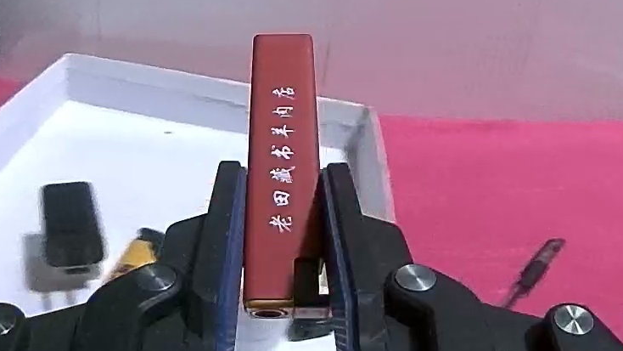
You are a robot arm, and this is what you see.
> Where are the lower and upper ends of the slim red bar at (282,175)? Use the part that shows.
(279,317) and (285,32)
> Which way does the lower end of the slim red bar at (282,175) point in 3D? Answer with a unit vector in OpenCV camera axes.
[0.02, 0.84, -0.53]
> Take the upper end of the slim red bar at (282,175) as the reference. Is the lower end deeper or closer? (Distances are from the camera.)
closer
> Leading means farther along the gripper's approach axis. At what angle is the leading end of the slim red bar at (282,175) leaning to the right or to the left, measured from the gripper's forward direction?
right by 2°
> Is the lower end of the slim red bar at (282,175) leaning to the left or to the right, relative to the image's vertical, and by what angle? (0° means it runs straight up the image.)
left by 1°
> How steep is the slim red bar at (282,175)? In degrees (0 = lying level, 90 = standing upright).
21°
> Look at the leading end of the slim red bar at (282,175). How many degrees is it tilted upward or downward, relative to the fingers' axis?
up by 29°
